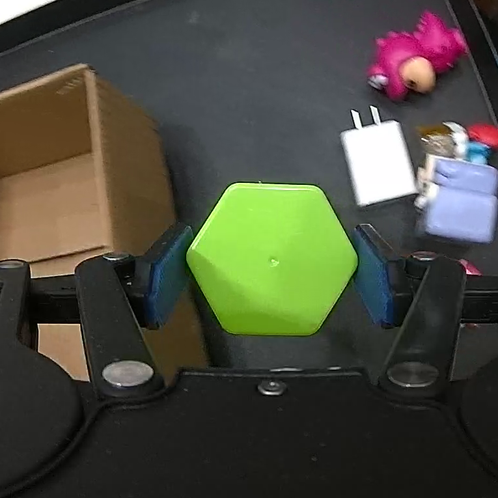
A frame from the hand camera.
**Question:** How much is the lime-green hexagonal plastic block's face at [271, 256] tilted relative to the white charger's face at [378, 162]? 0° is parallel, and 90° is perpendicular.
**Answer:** 12°

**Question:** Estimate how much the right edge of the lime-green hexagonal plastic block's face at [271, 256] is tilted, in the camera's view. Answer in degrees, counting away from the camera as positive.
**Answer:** -4

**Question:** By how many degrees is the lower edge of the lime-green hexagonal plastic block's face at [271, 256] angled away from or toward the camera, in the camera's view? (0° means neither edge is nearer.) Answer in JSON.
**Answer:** {"direction": "away", "degrees": 5}

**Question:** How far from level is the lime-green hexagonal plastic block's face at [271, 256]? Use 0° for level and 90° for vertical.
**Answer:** 13°

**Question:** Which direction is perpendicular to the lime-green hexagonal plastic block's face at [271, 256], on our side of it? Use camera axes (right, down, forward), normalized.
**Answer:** x=-0.11, y=0.08, z=-0.99

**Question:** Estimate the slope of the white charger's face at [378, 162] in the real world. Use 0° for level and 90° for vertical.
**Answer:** 1°

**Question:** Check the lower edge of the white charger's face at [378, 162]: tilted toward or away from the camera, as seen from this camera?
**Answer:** Toward

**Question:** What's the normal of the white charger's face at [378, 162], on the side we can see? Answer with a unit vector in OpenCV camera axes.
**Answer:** x=-0.22, y=-0.10, z=-0.97

